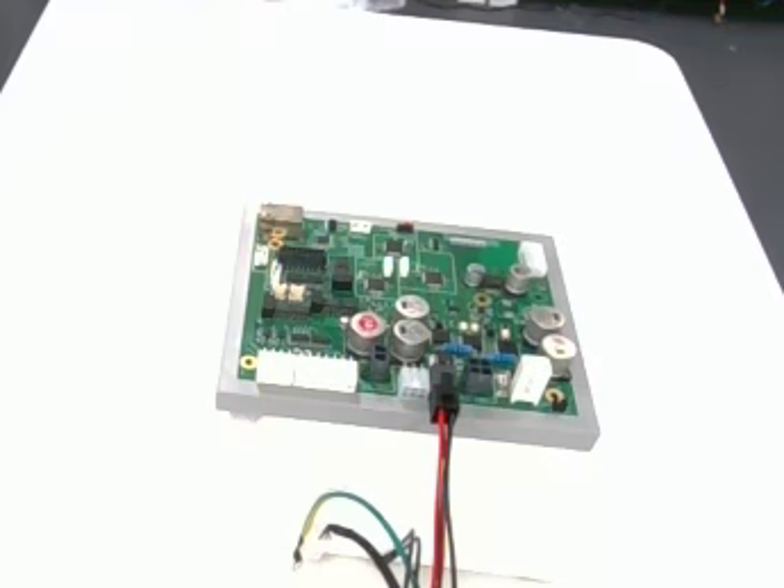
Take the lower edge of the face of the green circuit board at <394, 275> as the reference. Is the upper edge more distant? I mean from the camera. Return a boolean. true
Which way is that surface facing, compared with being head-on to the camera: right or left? right
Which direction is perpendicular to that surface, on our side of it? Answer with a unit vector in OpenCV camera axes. x=0.17, y=-0.76, z=-0.63
